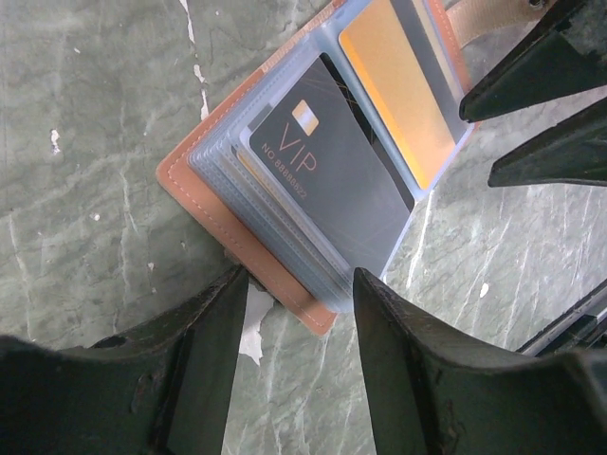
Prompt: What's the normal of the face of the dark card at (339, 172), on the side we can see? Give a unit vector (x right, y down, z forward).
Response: [0.63, 0.04, -0.77]

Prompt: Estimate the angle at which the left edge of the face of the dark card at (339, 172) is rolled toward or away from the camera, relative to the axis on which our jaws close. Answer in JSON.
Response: {"direction": "toward", "degrees": 40}

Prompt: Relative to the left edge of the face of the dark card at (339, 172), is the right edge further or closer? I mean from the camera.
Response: further

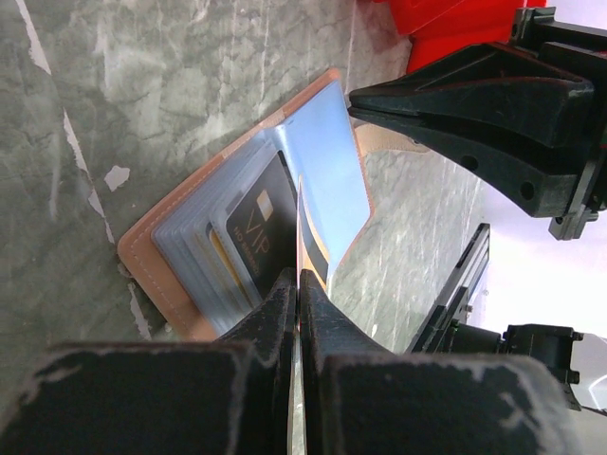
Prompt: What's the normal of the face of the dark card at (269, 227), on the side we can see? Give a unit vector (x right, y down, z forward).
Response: [0.87, -0.06, -0.49]

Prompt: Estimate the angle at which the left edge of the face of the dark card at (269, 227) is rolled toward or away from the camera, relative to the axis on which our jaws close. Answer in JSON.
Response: {"direction": "toward", "degrees": 61}

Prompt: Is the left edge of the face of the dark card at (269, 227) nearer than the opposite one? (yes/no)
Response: yes

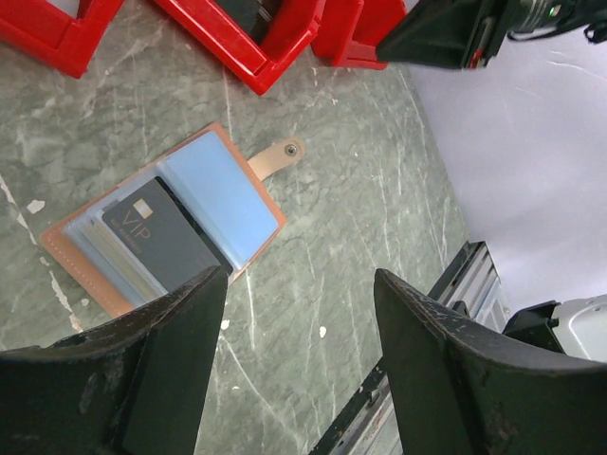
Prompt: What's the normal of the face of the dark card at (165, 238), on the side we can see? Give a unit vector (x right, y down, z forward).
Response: [0.77, -0.30, -0.56]

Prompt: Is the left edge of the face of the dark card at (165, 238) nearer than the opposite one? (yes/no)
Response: yes

